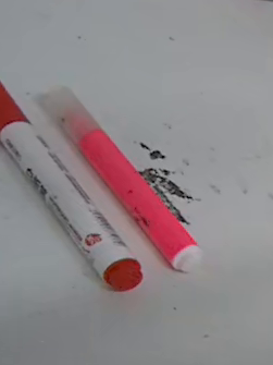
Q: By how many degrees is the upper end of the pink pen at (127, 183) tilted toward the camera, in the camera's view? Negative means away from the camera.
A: -45
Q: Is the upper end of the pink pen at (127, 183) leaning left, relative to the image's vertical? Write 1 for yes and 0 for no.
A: 1
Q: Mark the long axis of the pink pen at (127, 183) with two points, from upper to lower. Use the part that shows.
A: (50, 90) and (194, 267)
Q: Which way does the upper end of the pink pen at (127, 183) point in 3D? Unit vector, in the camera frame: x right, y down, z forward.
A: (-0.41, -0.59, 0.69)
